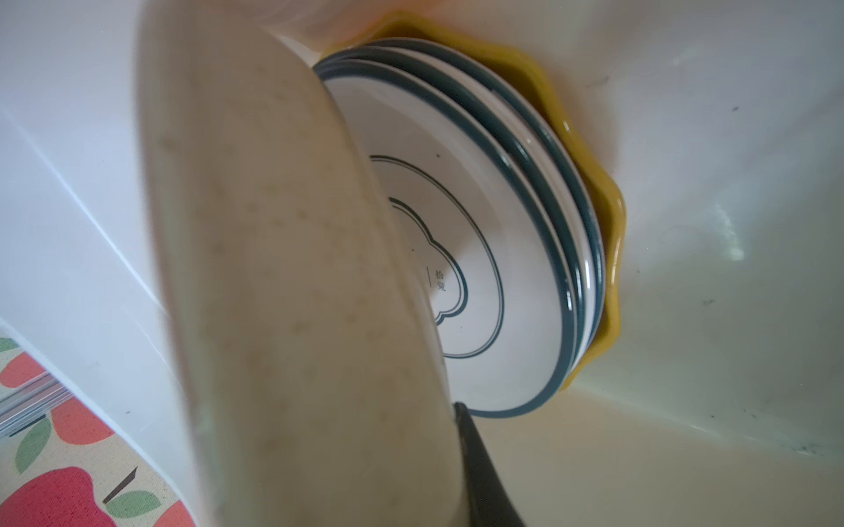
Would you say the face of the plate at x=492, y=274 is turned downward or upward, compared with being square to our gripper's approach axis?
down

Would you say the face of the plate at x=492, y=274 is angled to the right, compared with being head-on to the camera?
no

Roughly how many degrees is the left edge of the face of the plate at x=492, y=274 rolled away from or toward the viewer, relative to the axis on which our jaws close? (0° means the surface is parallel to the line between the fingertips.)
away by 43 deg

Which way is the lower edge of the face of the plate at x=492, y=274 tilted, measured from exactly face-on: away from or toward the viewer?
away

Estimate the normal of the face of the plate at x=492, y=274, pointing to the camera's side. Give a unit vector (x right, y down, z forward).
x=-0.68, y=0.53, z=-0.51

